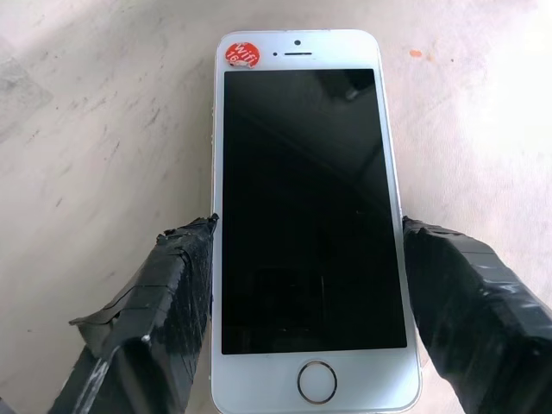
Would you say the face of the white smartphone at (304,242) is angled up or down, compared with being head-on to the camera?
Up.
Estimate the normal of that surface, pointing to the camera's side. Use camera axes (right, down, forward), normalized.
(0.02, -0.31, -0.95)
